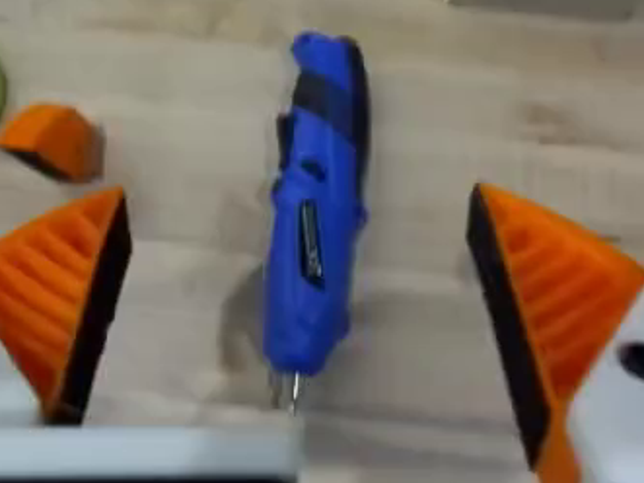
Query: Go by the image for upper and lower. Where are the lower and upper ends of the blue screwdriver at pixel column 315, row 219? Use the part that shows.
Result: column 297, row 410 and column 333, row 35
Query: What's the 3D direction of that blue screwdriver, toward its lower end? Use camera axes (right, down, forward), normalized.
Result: [-0.09, 0.98, -0.18]
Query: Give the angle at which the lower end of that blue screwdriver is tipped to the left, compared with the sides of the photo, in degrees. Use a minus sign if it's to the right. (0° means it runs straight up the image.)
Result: 6
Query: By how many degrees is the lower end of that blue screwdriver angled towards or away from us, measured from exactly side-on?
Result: 13° towards
